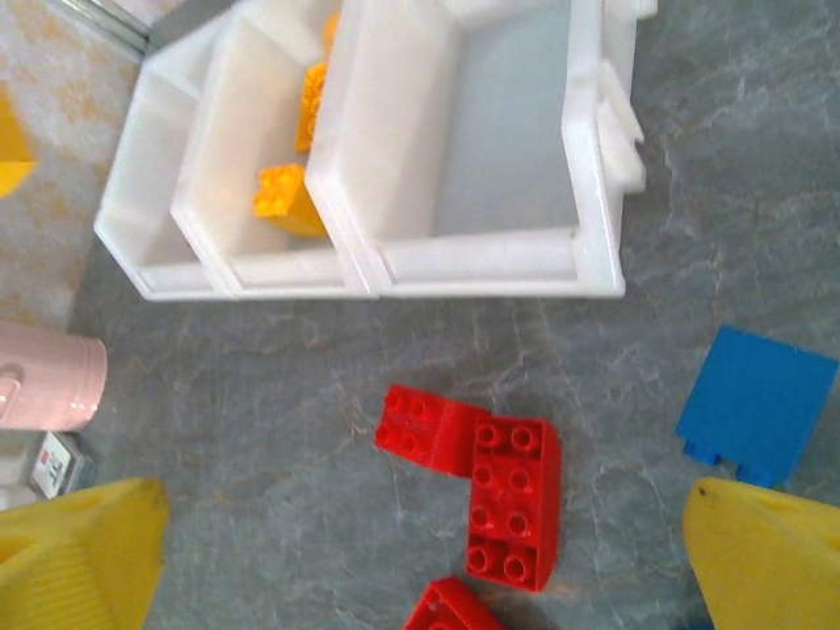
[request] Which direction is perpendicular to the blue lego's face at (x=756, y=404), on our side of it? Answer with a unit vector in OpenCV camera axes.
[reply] (-0.58, -0.24, -0.78)
